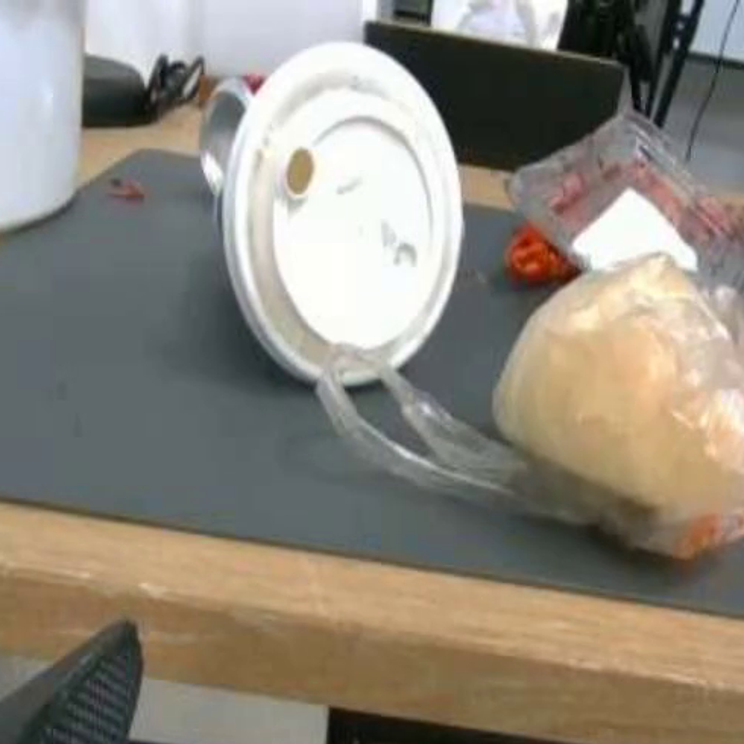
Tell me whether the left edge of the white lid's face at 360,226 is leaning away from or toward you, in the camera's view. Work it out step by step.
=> Normal (right, down, forward): (0.39, 0.05, -0.92)
Result: Toward me.
